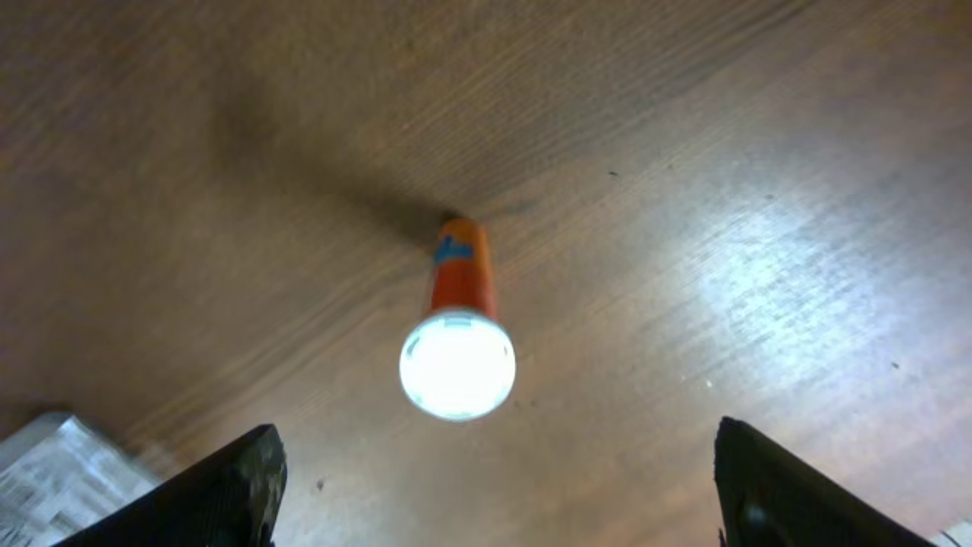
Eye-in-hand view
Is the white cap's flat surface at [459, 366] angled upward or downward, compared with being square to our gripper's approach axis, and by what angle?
Up by 7°.
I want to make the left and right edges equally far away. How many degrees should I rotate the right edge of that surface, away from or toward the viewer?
Turn it away from the viewer by 6°.
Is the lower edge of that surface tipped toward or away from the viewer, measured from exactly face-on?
Away.
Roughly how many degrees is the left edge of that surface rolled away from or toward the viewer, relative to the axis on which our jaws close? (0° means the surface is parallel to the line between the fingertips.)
Away by 2°.
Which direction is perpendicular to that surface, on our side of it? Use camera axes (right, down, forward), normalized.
(-0.04, 0.30, -0.95)
